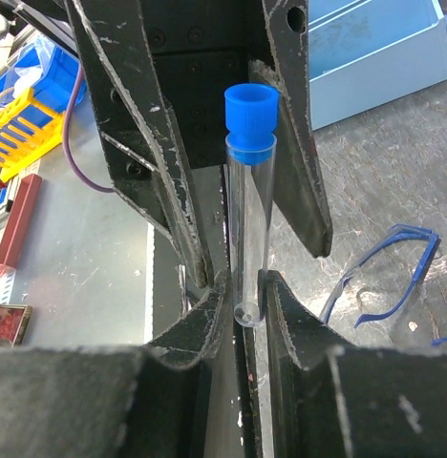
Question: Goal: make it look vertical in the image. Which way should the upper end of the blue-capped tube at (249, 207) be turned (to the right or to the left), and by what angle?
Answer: turn it left by 1°

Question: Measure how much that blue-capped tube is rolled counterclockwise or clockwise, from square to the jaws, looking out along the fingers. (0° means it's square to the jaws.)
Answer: CW by 2°

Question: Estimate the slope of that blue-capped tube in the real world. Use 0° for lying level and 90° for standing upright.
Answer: 50°

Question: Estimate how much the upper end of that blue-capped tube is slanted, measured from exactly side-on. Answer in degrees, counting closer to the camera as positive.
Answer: 42

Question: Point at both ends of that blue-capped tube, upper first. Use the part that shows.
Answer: (252, 84) and (247, 326)

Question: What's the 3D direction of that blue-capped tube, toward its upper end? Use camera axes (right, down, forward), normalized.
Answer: (-0.03, -0.76, -0.65)

